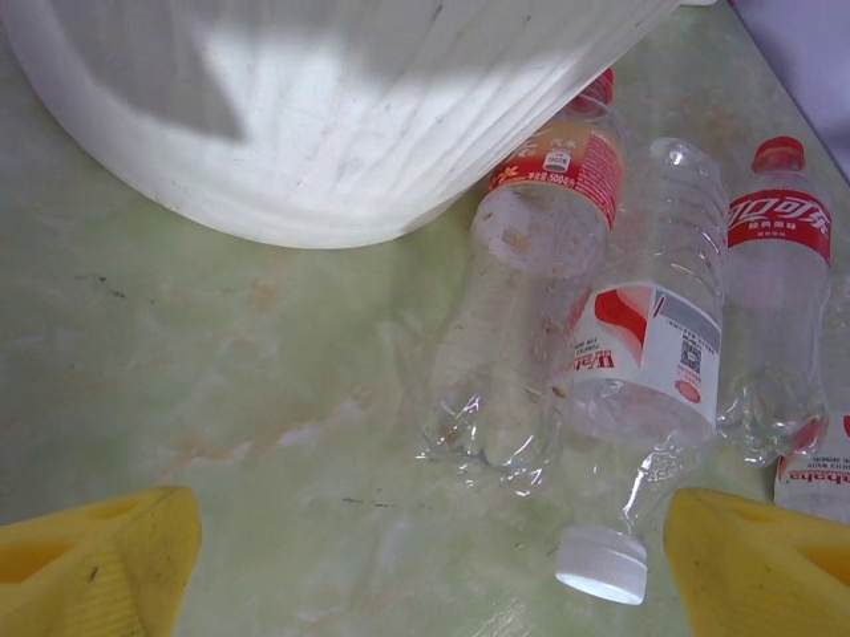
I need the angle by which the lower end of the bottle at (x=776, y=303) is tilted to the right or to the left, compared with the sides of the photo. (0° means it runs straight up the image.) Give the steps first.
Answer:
Ends: lower (x=769, y=466); upper (x=783, y=136)
Result: left by 2 deg
